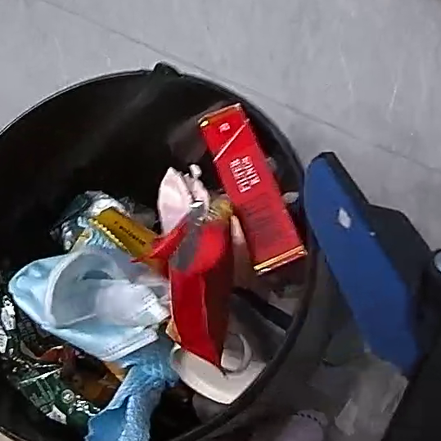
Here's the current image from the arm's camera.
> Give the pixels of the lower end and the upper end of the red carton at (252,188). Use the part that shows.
(285,268) and (218,109)
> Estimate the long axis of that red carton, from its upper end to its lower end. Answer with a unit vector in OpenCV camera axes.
x=0.31, y=0.86, z=-0.41
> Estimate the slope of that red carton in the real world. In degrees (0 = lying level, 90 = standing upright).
2°
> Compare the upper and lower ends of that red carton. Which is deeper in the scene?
upper
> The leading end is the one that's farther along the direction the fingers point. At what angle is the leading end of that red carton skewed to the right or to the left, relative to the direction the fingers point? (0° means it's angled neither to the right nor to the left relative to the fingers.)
14° left
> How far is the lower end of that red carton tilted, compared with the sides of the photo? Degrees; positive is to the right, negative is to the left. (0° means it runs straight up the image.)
23
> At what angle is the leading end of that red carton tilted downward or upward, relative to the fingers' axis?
25° up
